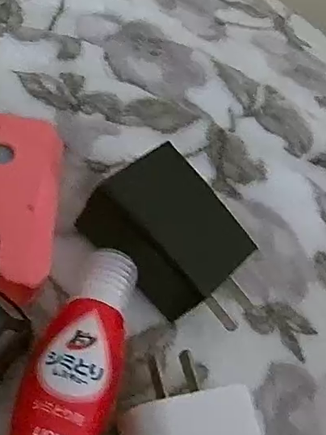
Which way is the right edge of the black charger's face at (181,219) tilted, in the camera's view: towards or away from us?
away

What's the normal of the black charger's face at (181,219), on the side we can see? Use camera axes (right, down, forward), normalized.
(0.47, -0.46, -0.76)

